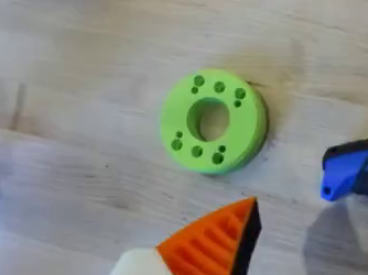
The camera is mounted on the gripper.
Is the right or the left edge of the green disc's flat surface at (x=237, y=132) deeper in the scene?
the left edge
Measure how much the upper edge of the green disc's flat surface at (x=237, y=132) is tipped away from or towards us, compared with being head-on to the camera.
away from us by 12°
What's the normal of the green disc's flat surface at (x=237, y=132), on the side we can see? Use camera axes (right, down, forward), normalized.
[-0.48, -0.18, -0.86]
